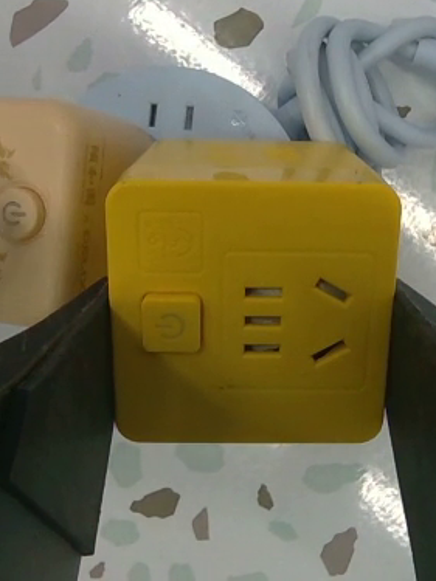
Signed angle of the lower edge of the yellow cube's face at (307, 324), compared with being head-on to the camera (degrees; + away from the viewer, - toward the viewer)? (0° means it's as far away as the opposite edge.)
22
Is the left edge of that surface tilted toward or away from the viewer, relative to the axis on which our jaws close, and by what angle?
2 degrees toward
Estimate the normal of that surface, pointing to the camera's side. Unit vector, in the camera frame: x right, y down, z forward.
(-0.03, 0.32, -0.95)
